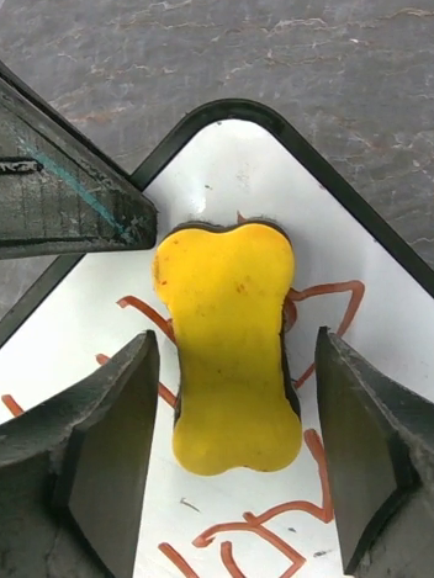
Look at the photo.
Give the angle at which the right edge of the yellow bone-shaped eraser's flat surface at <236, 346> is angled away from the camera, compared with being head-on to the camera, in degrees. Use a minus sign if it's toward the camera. -1
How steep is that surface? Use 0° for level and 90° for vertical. 41°
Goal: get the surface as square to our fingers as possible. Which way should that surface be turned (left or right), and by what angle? 0°
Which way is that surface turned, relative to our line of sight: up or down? down
